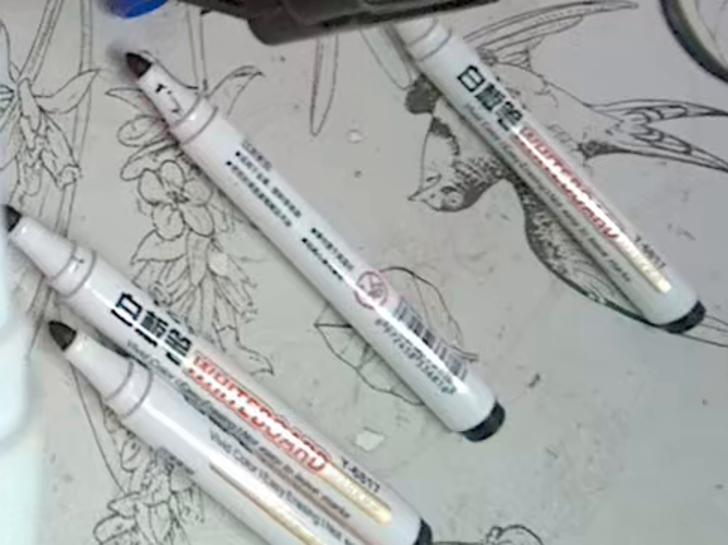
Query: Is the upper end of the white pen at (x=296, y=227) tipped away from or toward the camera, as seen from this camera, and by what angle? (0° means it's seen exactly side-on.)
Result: 19° toward
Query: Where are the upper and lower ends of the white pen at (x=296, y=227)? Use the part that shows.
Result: (x=127, y=52) and (x=494, y=434)
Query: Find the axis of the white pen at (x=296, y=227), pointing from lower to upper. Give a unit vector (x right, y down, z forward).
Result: x=-0.64, y=-0.67, z=-0.37
